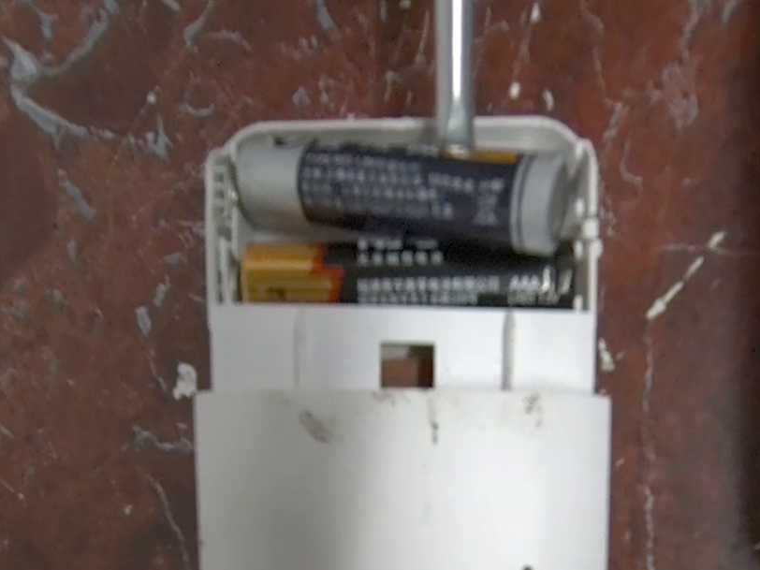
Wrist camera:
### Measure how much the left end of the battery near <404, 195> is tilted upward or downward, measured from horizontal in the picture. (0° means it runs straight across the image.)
up by 5°

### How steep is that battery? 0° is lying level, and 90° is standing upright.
6°

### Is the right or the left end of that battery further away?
left

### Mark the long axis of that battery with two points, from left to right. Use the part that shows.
<236, 181> and <568, 209>

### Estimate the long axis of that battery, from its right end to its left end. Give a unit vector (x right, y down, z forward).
[-0.97, -0.08, 0.23]

